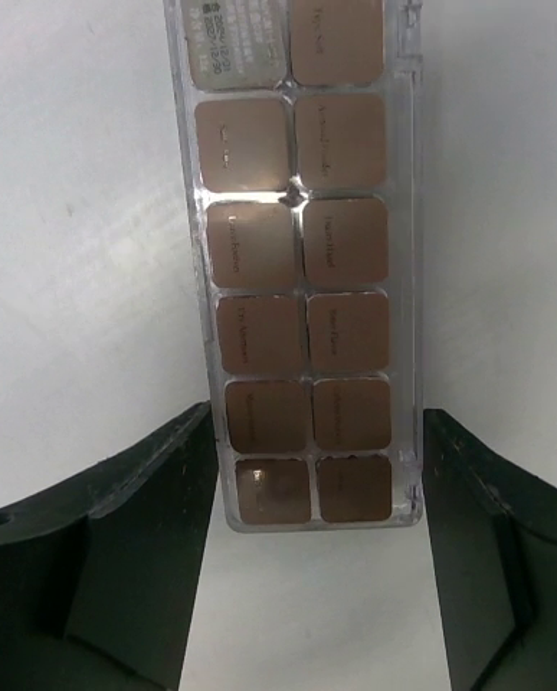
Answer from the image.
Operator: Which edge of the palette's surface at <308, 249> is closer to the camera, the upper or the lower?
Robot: The upper edge
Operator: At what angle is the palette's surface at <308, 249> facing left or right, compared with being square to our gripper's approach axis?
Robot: Right by 3 deg
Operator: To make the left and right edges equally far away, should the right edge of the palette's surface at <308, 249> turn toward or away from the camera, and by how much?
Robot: Turn it away from the camera by 1 deg
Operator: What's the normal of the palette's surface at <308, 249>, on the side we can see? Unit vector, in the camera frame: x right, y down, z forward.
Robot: x=-0.06, y=0.31, z=-0.95
